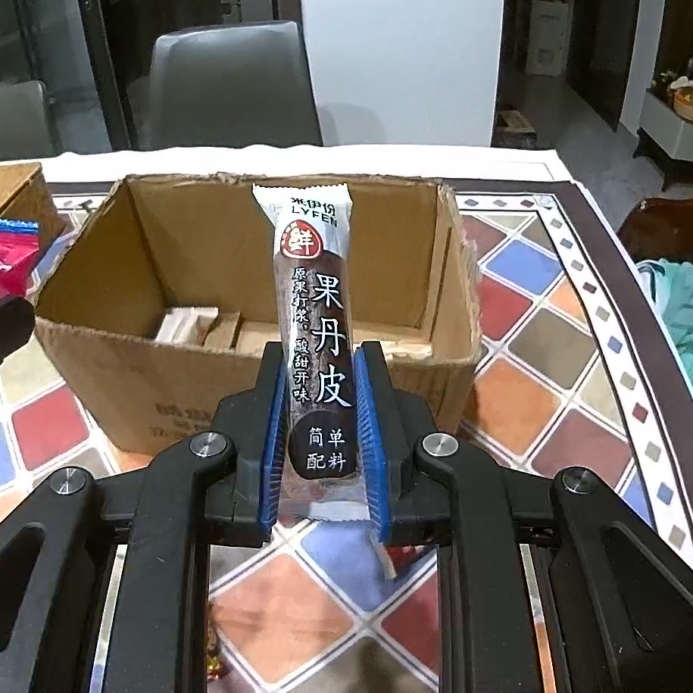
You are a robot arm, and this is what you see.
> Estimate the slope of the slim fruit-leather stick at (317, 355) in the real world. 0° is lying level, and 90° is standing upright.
19 degrees.
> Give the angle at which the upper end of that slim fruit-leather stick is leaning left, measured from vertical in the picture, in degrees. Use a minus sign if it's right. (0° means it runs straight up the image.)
4
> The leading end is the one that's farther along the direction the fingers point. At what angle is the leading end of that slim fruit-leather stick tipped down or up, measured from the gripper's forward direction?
40 degrees up.
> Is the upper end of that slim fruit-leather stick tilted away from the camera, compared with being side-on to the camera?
Yes.
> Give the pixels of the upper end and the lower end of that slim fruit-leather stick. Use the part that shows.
(305, 183) and (329, 526)
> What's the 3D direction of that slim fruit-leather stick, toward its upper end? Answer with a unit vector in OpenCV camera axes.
(-0.09, -0.93, 0.34)
